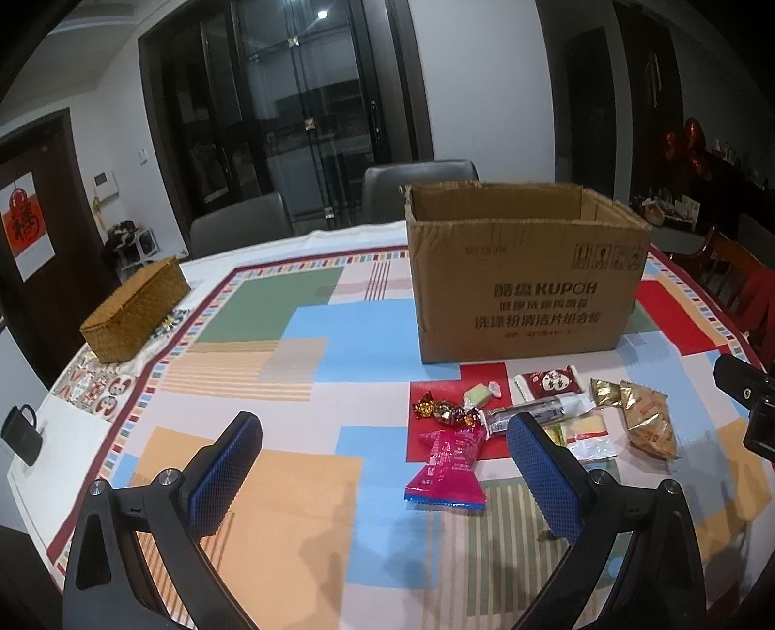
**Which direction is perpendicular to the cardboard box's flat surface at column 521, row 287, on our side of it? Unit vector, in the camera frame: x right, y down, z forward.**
[-0.09, 0.61, -0.79]

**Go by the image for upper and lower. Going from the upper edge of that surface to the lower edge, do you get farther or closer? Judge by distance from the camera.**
Farther.

